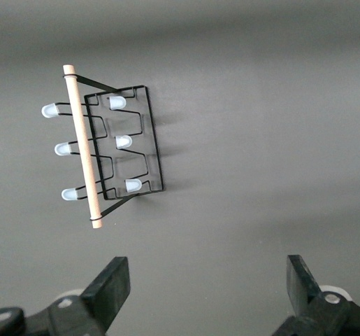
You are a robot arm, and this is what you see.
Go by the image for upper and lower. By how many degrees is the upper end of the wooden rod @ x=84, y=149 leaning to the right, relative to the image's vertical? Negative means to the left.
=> -10
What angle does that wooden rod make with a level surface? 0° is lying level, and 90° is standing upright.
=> 2 degrees.
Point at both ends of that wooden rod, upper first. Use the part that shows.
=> x=69, y=65 and x=98, y=227
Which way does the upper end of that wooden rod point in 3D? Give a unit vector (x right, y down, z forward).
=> [-0.16, -0.99, -0.03]
